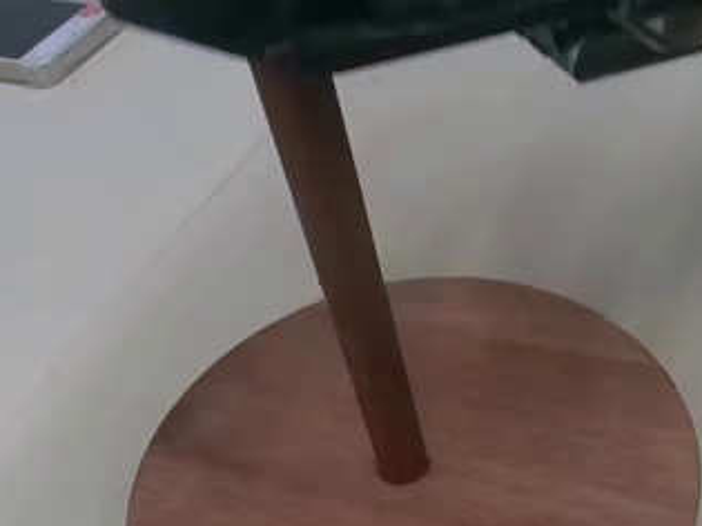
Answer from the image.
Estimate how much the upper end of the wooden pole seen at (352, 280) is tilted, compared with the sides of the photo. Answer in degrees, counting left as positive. 15
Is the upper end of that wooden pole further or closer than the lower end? Closer
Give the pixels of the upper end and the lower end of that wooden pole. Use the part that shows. (290, 51) and (407, 482)
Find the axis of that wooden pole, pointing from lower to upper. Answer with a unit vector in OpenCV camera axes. [-0.19, -0.74, -0.65]
